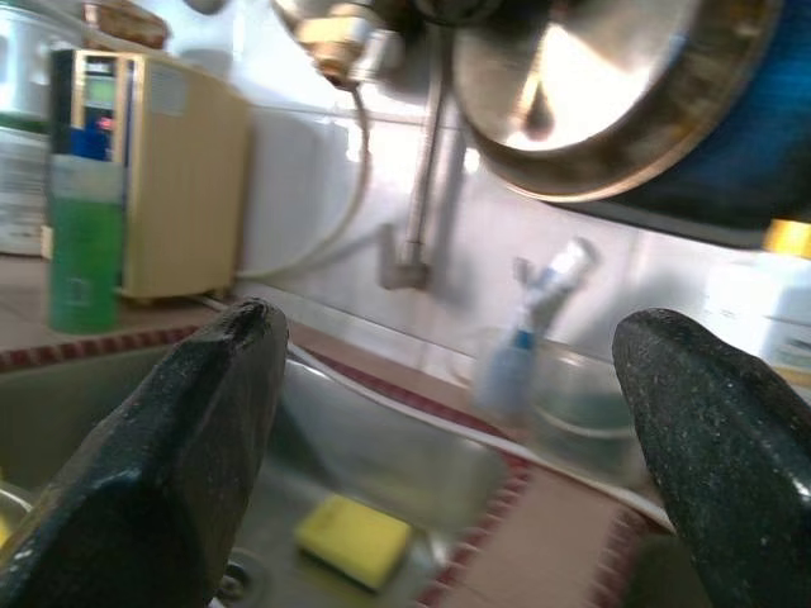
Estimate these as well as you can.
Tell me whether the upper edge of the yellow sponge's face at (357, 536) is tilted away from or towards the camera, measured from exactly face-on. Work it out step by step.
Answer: Normal (right, down, forward): (0.10, -0.90, -0.41)
Result: away
